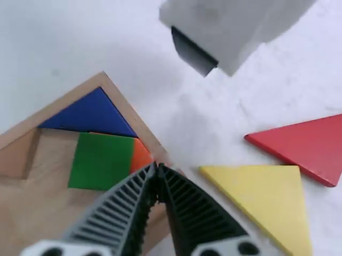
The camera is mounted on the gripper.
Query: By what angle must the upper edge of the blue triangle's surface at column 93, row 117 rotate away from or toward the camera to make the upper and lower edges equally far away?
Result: Turn it toward the camera by 22 degrees
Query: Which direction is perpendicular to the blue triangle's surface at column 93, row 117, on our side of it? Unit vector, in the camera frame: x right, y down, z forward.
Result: (0.03, -0.31, -0.95)
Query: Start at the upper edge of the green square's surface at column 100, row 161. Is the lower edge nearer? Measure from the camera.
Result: Yes
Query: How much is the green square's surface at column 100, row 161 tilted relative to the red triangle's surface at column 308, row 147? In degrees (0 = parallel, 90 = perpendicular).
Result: 2 degrees
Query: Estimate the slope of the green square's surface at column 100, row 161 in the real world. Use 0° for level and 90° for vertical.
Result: 1 degree
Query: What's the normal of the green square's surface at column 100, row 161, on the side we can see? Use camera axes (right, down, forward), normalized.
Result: (0.06, -0.33, -0.94)
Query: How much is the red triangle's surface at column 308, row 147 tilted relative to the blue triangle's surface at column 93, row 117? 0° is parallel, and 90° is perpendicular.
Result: 0 degrees
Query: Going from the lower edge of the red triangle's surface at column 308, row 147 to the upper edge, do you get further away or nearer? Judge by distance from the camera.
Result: Further away
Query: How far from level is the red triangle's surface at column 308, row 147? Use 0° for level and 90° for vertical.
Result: 1 degree
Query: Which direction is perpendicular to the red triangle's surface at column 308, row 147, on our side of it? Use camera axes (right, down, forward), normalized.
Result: (0.02, -0.31, -0.95)
